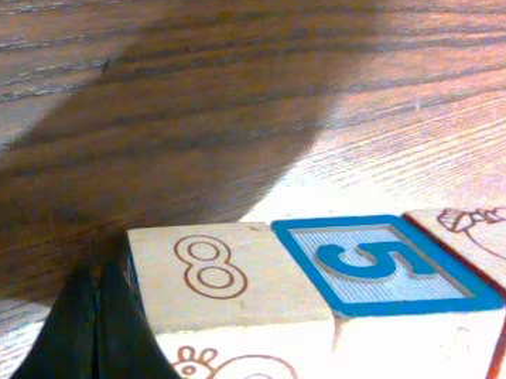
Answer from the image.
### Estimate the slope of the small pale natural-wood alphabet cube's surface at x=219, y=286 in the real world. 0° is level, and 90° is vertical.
87°

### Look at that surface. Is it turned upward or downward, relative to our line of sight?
upward

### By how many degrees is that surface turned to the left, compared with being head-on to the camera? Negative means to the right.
-11

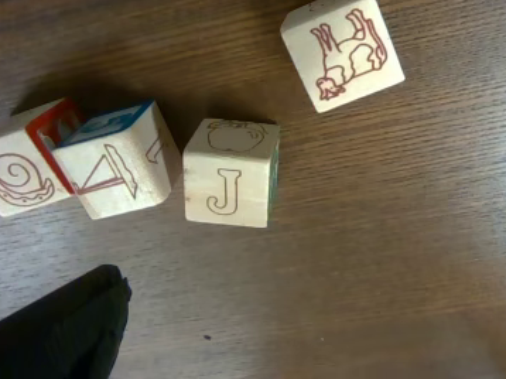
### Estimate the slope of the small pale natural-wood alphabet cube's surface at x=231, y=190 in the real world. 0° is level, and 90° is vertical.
1°

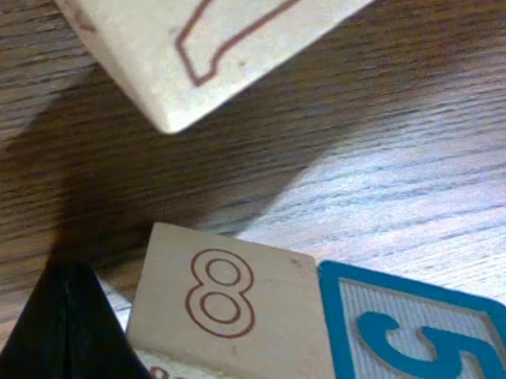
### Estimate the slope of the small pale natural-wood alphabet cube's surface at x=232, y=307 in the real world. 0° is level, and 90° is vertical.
87°

